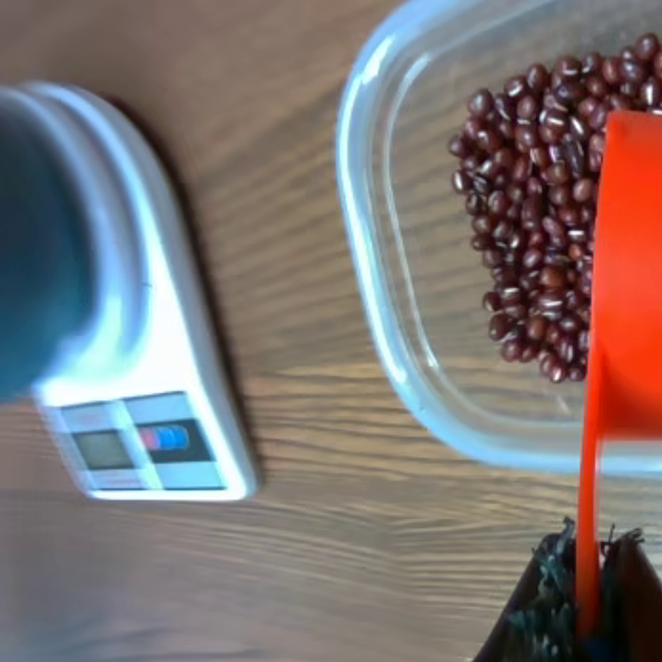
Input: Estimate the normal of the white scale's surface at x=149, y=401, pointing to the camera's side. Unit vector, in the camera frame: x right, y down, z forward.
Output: [-0.72, 0.26, -0.64]
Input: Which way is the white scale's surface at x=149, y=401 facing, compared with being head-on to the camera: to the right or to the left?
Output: left
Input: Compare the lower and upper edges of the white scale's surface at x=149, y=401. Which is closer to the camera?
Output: upper
